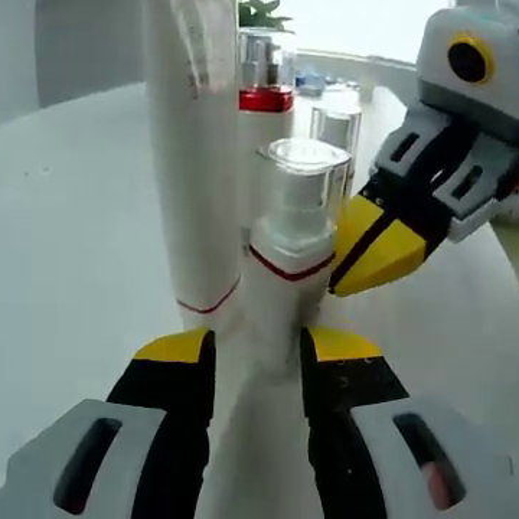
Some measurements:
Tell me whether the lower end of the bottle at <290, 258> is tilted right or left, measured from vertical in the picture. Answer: left
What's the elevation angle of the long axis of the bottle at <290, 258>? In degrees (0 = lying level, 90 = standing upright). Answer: 83°
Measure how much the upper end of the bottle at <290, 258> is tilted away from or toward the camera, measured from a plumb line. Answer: away by 7°
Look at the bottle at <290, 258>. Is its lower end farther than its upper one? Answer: yes
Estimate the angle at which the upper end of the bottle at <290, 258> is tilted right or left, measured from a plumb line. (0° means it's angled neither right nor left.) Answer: right by 2°
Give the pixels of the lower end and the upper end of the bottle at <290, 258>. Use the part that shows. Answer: <267, 376> and <308, 139>
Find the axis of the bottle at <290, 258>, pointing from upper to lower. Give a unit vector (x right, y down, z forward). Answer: [-0.09, 0.83, 0.55]
